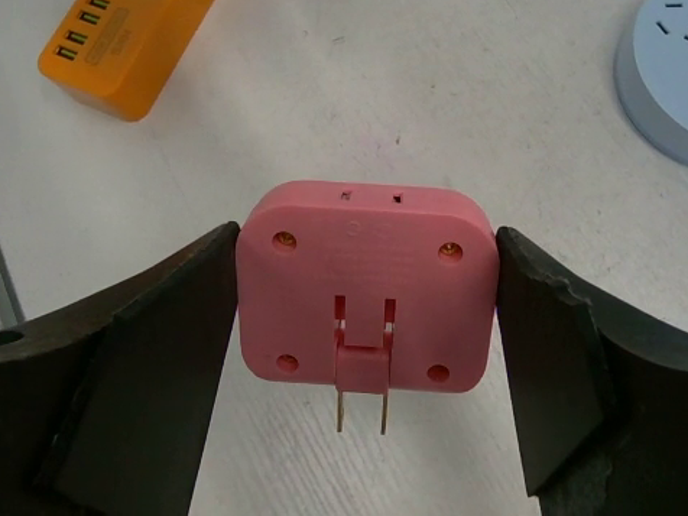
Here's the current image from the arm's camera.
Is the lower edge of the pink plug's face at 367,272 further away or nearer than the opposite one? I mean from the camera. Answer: further away
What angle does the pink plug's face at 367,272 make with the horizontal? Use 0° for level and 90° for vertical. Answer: 38°
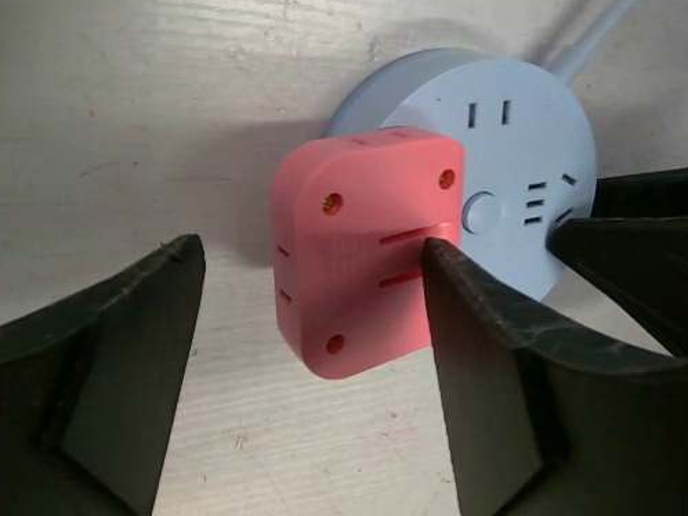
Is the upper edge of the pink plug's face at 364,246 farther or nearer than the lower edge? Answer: nearer
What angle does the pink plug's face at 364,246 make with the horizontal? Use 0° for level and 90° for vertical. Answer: 6°
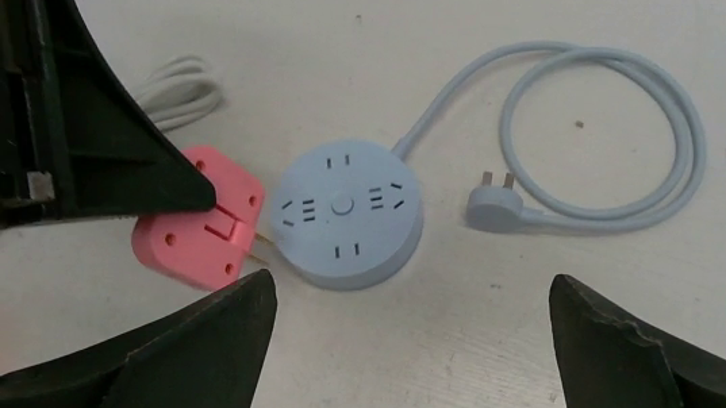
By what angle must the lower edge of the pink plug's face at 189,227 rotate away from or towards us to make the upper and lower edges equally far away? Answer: turn it 4° away from us
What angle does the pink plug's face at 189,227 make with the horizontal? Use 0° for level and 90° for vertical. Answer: 64°
